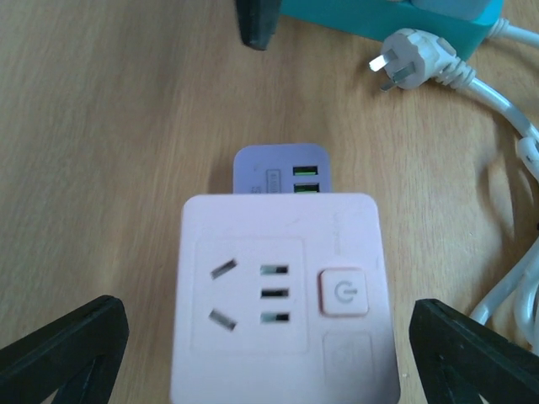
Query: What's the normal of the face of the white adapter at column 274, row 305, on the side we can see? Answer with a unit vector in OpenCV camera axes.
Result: [-0.01, -0.32, -0.95]
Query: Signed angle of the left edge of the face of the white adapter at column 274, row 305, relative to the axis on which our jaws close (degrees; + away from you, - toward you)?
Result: 1
